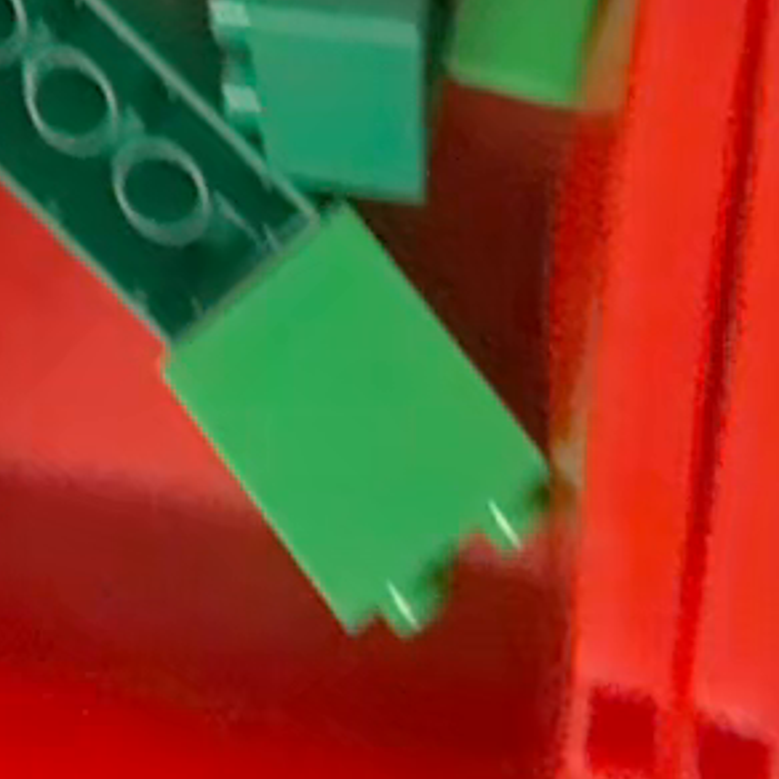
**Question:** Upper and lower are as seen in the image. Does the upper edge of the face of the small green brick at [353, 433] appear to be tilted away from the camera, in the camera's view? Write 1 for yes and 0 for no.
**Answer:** 0

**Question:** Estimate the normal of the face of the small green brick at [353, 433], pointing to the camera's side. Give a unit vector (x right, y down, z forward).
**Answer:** x=-0.07, y=0.15, z=-0.99

